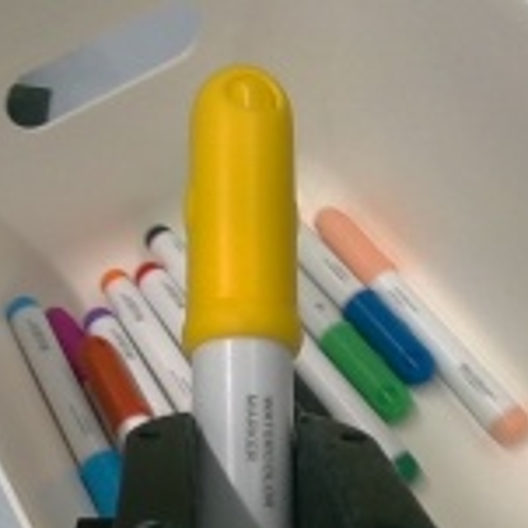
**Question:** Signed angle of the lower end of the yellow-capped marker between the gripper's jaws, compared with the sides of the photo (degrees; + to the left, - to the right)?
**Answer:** -3

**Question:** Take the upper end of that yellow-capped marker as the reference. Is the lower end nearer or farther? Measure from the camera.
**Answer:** nearer

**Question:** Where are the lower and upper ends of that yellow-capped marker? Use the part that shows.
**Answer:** column 249, row 353 and column 236, row 64

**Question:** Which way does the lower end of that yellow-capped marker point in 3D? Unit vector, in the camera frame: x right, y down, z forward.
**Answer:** [0.06, 0.91, -0.41]

